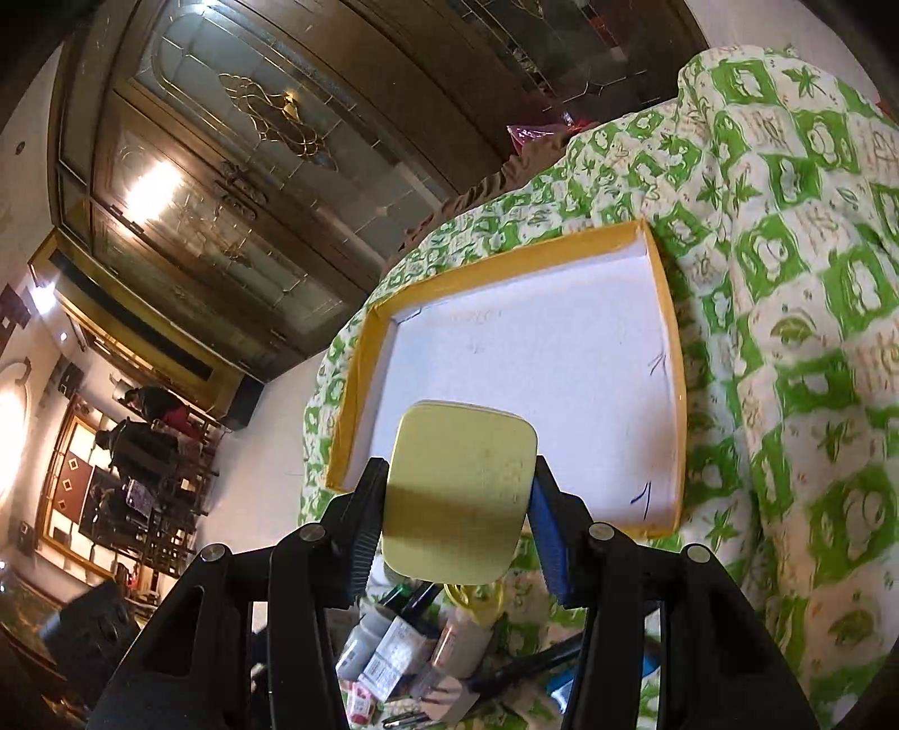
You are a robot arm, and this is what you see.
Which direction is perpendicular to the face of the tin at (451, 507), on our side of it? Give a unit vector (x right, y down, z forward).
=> x=0.00, y=-0.04, z=-1.00
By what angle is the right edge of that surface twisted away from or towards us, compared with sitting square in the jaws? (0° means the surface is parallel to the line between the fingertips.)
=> 0°
